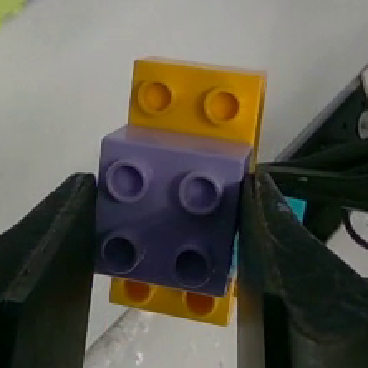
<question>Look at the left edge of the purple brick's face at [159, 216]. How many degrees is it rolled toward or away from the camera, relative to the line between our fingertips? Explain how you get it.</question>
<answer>Normal (right, down, forward): [-0.12, 0.18, -0.98]
Line between the fingertips: [1.00, 0.00, 0.00]
Result: away by 7 degrees</answer>
